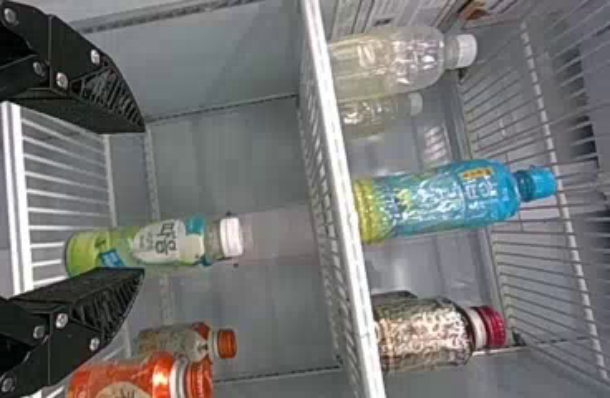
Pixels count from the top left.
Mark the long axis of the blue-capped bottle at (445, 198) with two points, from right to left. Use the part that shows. (555, 181) and (357, 213)
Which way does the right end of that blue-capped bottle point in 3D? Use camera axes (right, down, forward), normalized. (0.98, -0.16, 0.09)
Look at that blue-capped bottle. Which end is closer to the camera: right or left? left
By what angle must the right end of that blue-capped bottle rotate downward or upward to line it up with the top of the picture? turn it down by 9°
